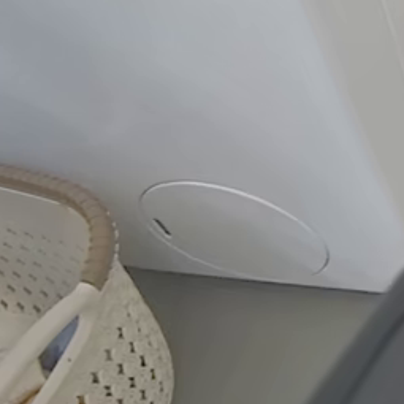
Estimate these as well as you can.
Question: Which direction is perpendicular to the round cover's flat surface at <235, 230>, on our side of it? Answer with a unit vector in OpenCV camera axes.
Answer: (-0.41, 0.80, -0.43)

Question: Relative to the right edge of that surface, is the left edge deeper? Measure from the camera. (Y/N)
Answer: Y

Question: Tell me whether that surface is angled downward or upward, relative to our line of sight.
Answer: Down.

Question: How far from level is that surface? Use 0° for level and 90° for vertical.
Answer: 89°.

